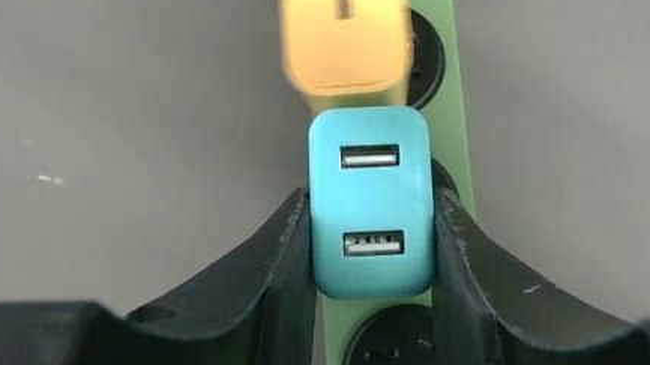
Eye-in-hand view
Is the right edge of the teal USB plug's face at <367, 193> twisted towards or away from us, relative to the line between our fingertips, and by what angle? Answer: 0°
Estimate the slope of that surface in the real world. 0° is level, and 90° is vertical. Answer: 0°
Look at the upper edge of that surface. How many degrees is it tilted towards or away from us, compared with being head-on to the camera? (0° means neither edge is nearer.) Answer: away by 5°
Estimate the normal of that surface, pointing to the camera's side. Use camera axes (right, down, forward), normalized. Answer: [-0.09, -0.11, -0.99]
